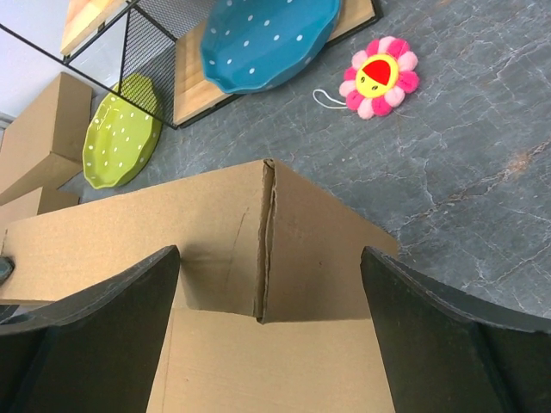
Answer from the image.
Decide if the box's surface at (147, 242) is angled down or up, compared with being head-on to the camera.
up
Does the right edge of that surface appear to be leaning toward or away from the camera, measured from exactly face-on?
toward
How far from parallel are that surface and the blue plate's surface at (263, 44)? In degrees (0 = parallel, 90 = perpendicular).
1°
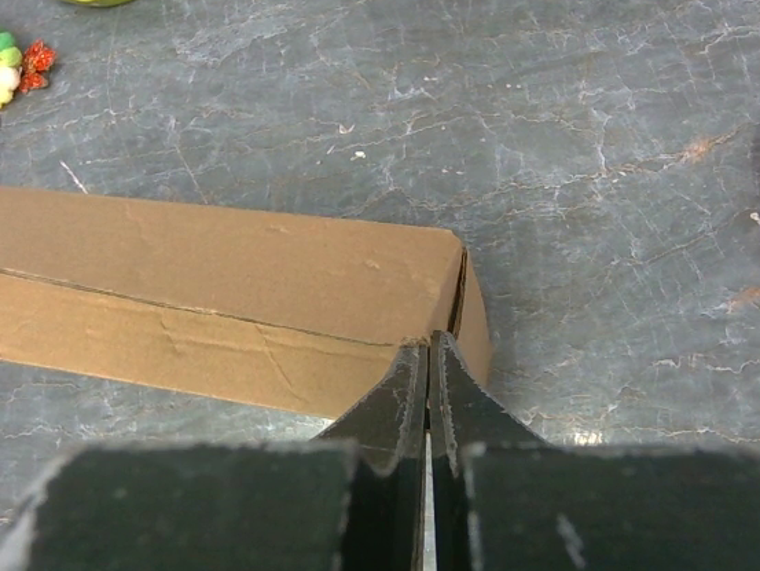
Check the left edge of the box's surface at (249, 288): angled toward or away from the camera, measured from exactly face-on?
away
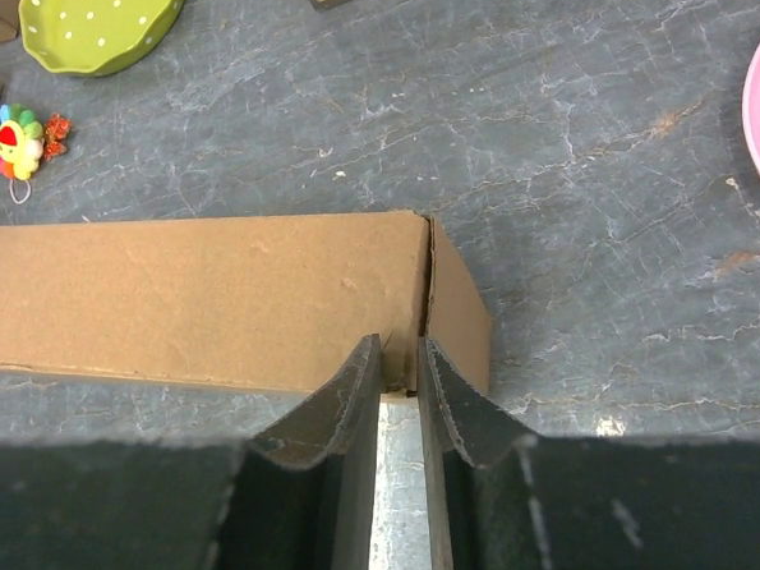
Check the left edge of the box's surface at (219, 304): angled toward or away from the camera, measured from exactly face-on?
away
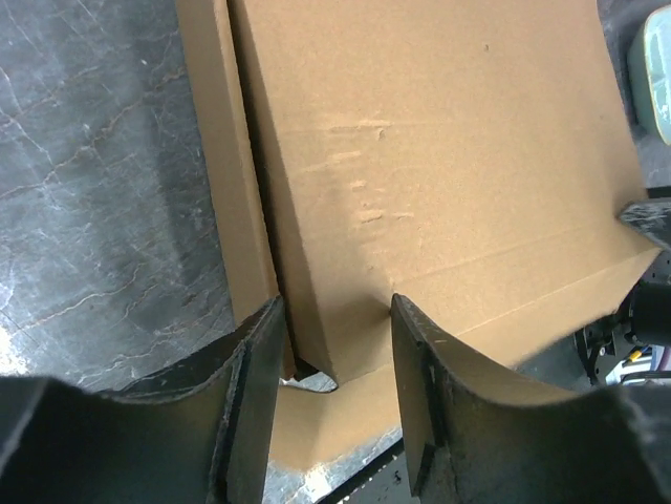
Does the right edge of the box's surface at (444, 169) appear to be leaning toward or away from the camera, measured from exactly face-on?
away
